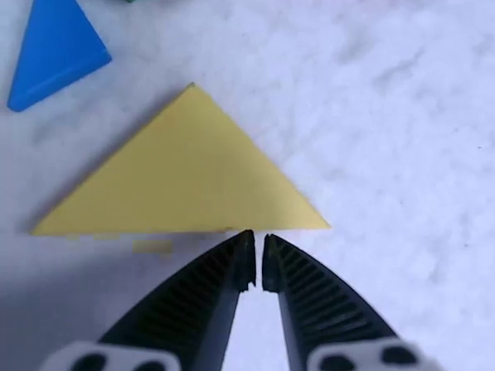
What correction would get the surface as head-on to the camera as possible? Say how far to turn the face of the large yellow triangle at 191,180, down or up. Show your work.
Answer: Normal (right, down, forward): (0.18, -0.01, -0.98)
Result: Turn it down by 1°
